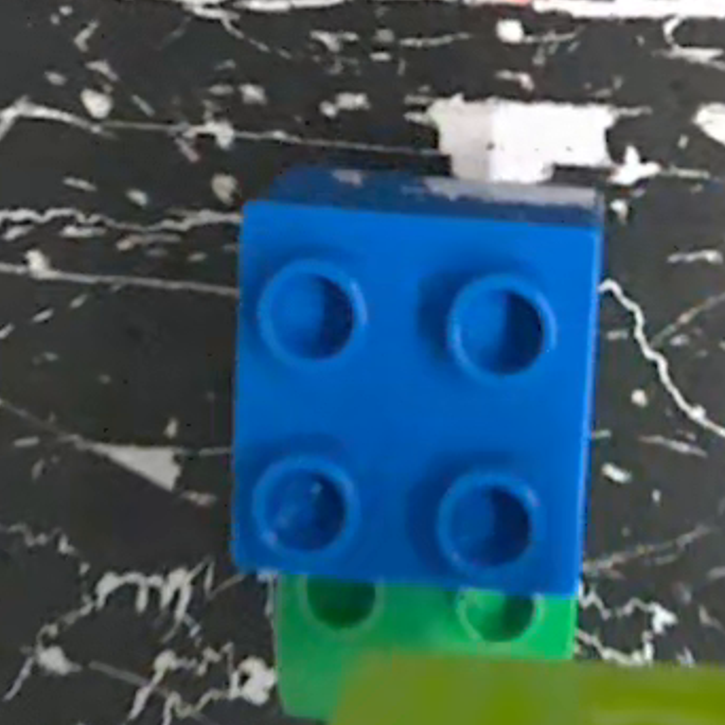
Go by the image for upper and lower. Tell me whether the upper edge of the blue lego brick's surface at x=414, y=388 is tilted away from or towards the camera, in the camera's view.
towards the camera

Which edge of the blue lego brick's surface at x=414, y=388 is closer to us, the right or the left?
the right edge

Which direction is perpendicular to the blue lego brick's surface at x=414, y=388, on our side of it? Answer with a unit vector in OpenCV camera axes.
[-0.17, 0.25, -0.95]

